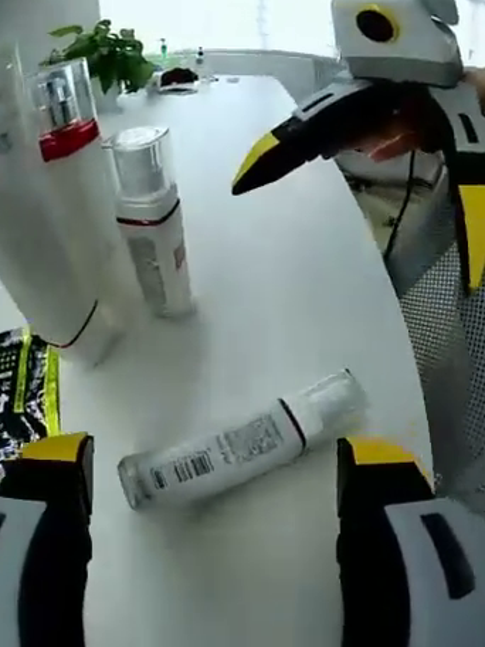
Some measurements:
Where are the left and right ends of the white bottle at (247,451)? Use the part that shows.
(124,495) and (362,389)

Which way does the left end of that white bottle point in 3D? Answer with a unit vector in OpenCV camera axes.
(-0.89, 0.31, -0.34)

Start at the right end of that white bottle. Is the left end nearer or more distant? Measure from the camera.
Nearer.

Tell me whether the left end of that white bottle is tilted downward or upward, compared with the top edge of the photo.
Downward.

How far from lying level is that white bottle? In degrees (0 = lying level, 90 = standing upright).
2°.

